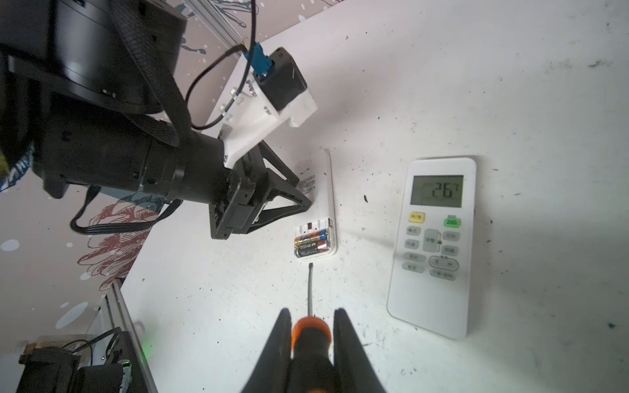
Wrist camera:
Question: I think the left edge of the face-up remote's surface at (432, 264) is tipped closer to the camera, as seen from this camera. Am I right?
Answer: Nope.

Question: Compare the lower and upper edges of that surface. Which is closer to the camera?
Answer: Lower.

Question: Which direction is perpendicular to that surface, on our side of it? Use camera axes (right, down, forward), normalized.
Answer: [-0.57, -0.39, -0.72]

